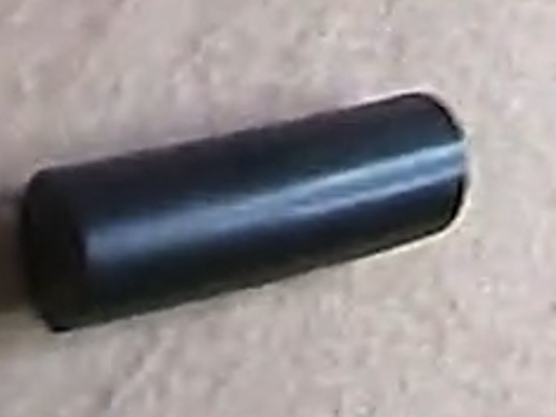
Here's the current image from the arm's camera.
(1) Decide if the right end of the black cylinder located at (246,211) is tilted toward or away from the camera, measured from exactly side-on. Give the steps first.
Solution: Ends: right (469,145); left (18,265)
Axis, left to right (right, down, forward): [0.78, -0.17, 0.60]
Result: Away from the camera.
